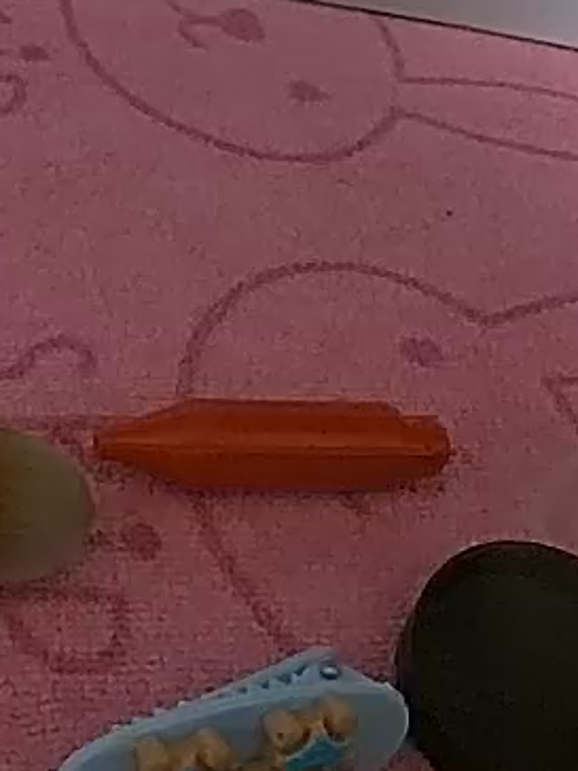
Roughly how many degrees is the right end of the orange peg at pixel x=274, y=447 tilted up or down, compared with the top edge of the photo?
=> down by 1 degree
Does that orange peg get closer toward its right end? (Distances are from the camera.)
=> no
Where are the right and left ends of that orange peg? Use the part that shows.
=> x=452, y=450 and x=96, y=444
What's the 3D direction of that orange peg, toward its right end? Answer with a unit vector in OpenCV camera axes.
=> (0.96, 0.02, 0.30)
